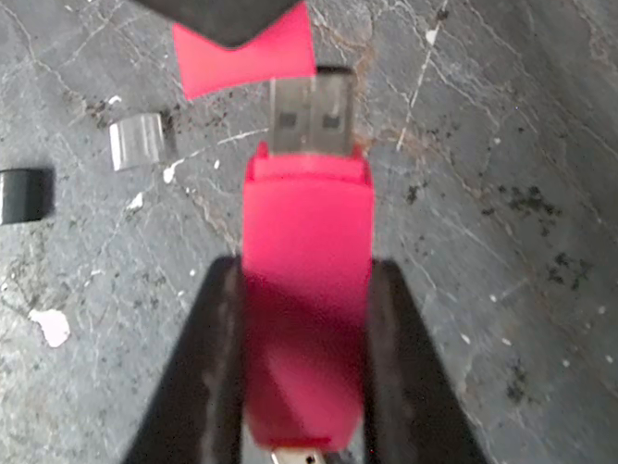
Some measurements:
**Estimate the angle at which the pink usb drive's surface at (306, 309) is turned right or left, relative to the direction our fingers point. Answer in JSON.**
{"direction": "right", "degrees": 1}

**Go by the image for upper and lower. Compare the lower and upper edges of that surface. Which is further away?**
lower

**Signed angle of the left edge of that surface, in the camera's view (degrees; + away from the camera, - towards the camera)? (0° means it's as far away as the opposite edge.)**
-1

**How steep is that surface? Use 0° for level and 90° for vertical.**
22 deg

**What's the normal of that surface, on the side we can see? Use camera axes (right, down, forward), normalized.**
x=0.01, y=0.47, z=-0.88

